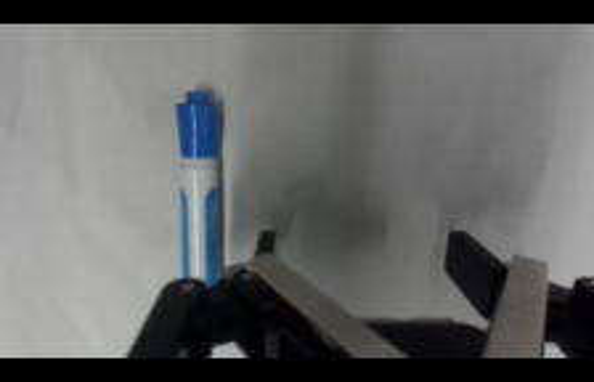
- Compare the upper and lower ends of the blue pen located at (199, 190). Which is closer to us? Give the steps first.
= Ends: upper (197, 93); lower (202, 286)
Axis, lower to upper (right, down, forward): [0.05, -0.98, -0.22]
Result: The upper end
